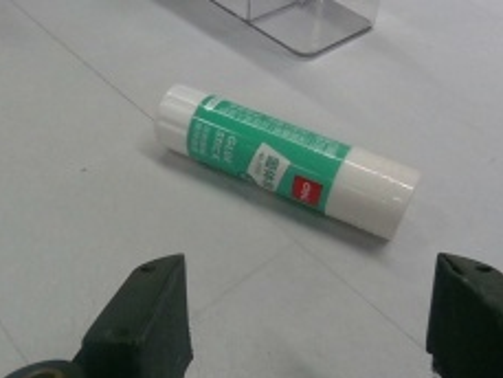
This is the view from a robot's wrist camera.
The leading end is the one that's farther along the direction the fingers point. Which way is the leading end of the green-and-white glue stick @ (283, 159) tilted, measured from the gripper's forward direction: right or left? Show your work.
Ends: left (157, 108); right (407, 208)
Axis, right to left (right, down, forward): (-0.88, -0.37, 0.30)
Fingers: (0.03, -0.16, 0.99)
Result: left

